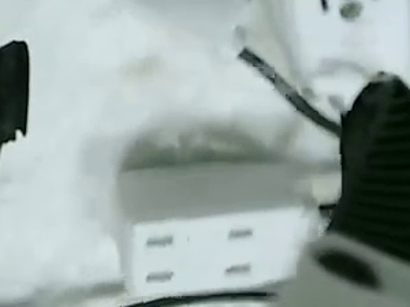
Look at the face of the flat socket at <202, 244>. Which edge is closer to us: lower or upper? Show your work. Normal (right, down, forward): x=0.33, y=0.58, z=-0.75
Result: the upper edge
